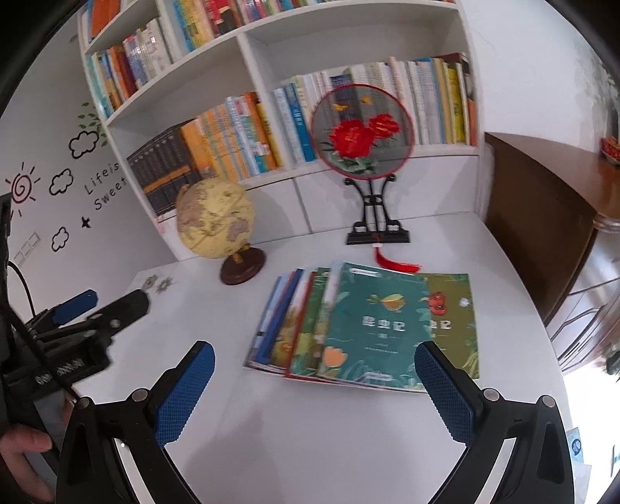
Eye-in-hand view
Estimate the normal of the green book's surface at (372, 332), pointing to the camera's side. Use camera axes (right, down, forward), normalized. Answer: [-0.02, -0.75, -0.66]
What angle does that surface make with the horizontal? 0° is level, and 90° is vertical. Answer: 14 deg
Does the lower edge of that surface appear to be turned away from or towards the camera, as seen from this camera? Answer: towards the camera
